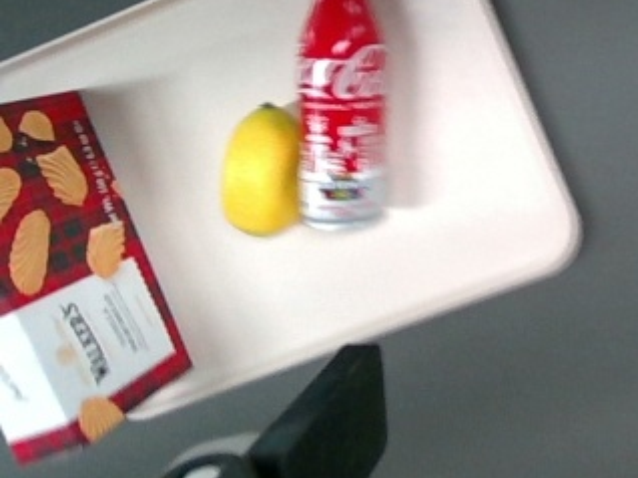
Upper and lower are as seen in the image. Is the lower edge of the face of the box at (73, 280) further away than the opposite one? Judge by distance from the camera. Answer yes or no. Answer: no
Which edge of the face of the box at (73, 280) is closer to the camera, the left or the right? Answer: left
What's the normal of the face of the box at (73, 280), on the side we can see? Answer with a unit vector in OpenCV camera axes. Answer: x=0.80, y=-0.29, z=-0.53
